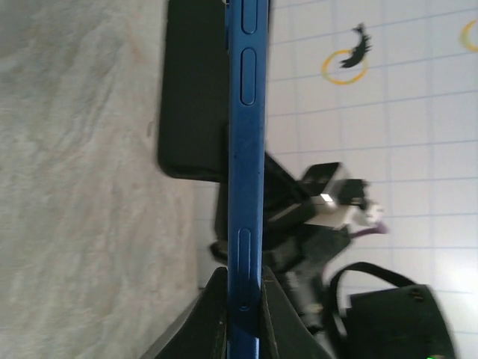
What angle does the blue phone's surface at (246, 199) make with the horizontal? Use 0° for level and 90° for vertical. 72°
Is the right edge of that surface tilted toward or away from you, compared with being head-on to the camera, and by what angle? Away by 6°
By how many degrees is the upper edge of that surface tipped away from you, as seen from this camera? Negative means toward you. -10
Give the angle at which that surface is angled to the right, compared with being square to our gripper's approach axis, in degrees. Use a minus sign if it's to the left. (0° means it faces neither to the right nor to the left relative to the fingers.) 5
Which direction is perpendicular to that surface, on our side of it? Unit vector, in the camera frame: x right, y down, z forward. x=0.07, y=0.10, z=-0.99
